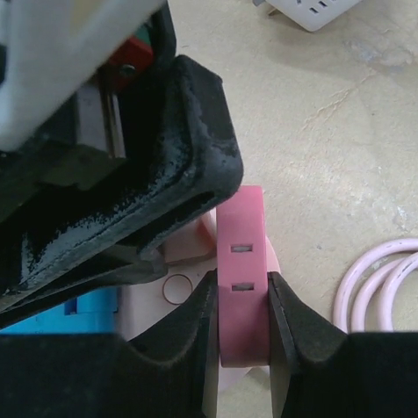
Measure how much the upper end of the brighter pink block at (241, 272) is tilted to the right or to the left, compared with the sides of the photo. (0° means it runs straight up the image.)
2° to the left
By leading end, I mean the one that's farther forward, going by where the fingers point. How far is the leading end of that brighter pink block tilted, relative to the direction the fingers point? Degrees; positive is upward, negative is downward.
29
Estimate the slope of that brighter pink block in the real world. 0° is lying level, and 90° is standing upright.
0°
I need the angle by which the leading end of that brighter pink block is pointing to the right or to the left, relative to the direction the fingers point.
3° to the left
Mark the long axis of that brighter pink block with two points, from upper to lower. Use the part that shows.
(238, 185) and (245, 365)
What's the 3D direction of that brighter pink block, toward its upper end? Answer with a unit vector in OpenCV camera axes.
x=-0.02, y=-0.97, z=0.26
